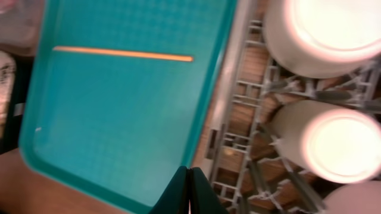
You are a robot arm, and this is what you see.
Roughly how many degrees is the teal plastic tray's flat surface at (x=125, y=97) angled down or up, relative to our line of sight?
1° down
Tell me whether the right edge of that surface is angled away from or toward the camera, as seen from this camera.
Toward the camera
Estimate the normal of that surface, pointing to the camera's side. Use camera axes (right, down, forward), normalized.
x=-0.21, y=0.05, z=-0.98
